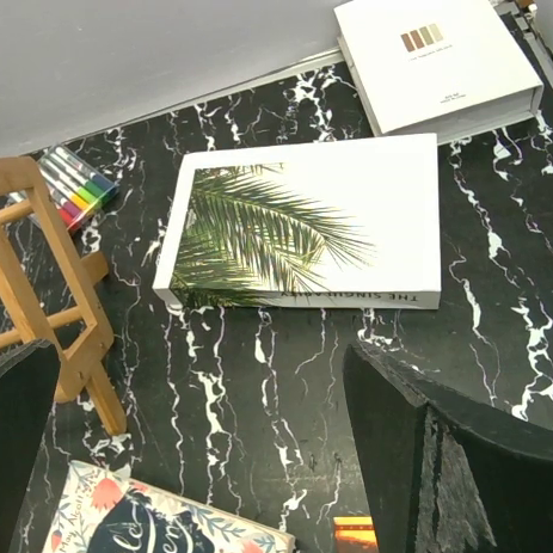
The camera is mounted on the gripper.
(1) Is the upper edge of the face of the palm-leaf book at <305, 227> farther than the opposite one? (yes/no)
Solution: yes
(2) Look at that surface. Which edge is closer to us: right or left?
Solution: the right edge
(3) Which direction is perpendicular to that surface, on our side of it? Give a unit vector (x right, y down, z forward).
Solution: [-0.20, -0.46, -0.86]
